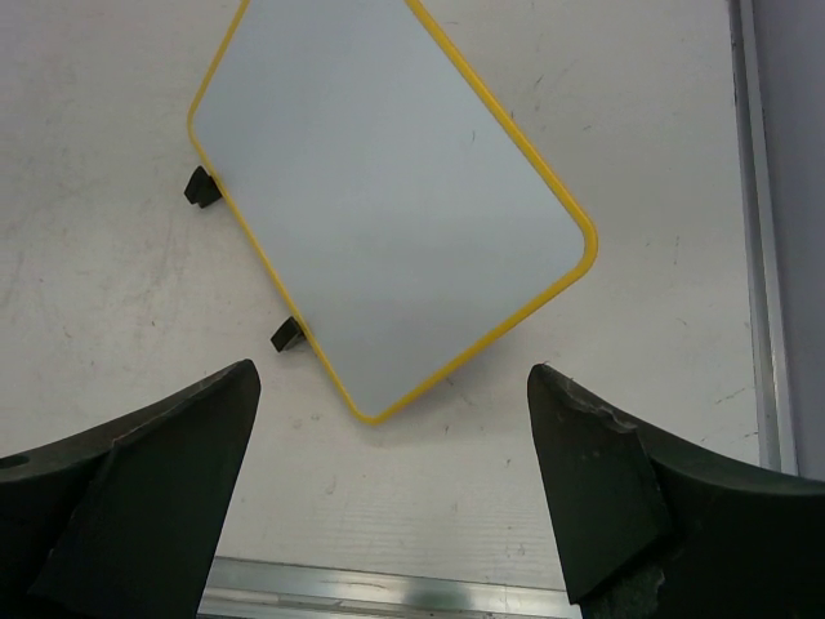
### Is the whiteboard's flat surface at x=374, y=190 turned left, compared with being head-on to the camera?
Yep.

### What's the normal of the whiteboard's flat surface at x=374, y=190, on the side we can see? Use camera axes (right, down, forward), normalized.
[-0.57, 0.16, -0.80]

